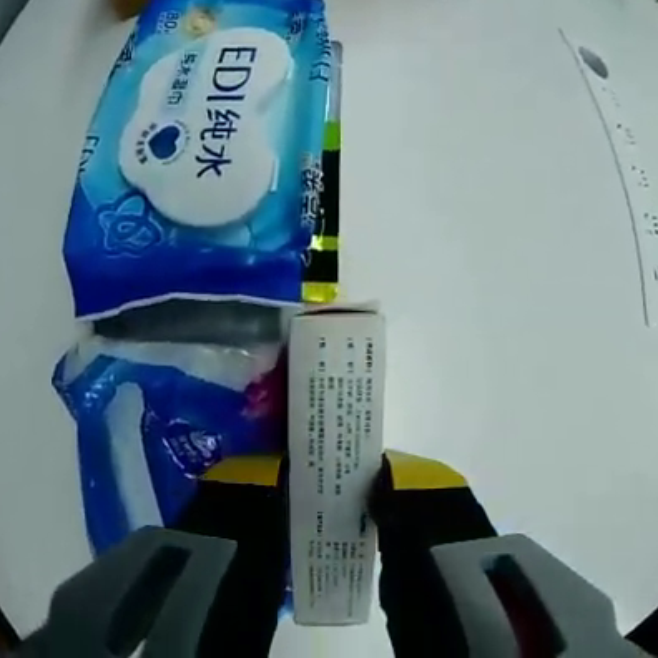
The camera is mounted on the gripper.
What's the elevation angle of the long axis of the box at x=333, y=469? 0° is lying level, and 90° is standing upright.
6°
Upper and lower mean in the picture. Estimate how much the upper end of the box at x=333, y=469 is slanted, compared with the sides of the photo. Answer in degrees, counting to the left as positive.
0
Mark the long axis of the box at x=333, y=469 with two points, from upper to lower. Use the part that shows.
x=333, y=309 and x=333, y=625
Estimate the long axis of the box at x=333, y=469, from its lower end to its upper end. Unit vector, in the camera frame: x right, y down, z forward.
x=0.00, y=-0.99, z=0.12
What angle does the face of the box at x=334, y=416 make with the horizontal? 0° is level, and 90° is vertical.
9°
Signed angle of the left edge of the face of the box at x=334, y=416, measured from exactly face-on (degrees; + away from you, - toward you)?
-1
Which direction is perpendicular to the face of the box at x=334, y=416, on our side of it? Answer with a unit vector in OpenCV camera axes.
x=0.01, y=-0.14, z=-0.99
